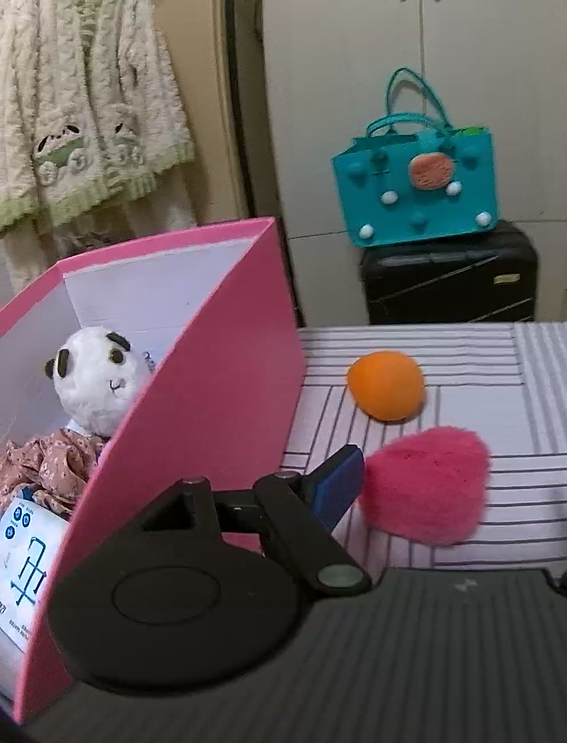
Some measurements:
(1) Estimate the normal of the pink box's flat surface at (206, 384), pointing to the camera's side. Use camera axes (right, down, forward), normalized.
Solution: (0.93, -0.02, -0.36)
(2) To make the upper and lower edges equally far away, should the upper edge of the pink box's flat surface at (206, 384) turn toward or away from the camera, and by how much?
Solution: Turn it 2 degrees toward the camera
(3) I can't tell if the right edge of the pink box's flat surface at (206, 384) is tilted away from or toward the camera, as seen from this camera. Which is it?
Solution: Away from the camera
